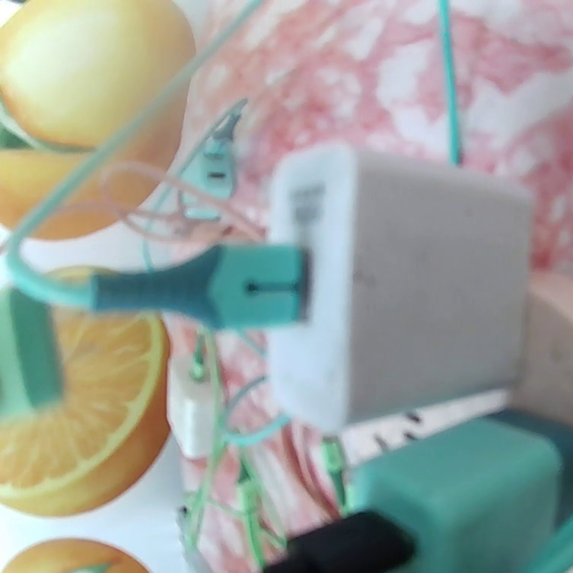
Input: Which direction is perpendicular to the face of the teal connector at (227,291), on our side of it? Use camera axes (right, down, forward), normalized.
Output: x=0.46, y=0.01, z=-0.89
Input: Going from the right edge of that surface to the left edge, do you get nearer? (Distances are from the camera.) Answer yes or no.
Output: yes
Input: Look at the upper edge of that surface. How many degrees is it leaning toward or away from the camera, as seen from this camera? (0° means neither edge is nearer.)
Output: 1° toward the camera
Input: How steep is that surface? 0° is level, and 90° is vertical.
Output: 89°
